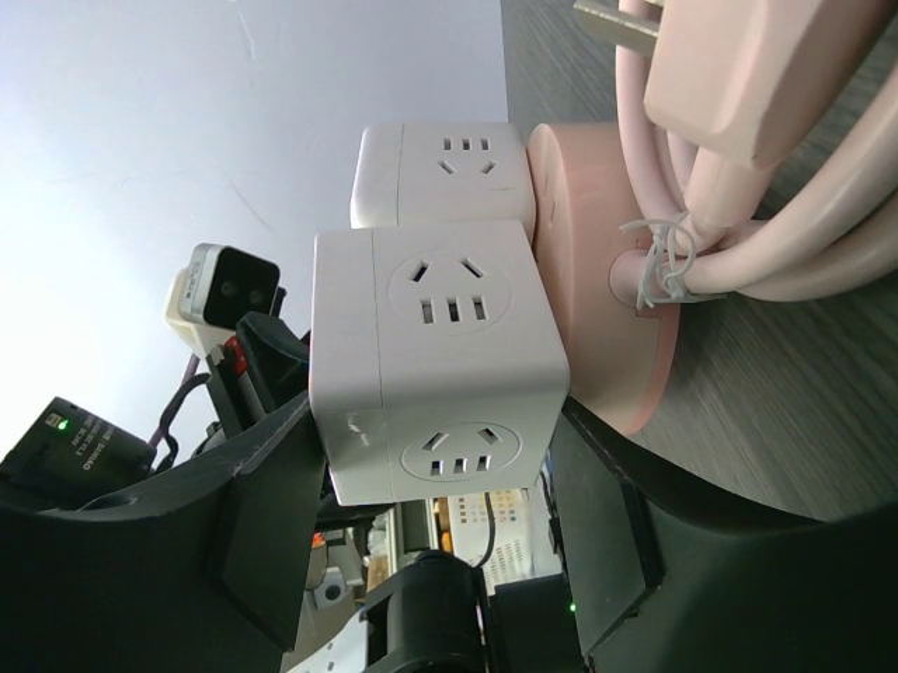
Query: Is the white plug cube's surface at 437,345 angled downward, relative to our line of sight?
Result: No.
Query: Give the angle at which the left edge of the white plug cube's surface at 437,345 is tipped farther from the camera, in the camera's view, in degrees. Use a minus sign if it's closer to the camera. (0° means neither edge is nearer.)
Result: 0
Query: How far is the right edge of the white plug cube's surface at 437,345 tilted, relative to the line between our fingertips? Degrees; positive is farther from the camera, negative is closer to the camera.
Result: 1
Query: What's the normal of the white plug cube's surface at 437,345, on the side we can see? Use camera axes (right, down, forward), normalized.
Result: x=0.02, y=-0.60, z=-0.80
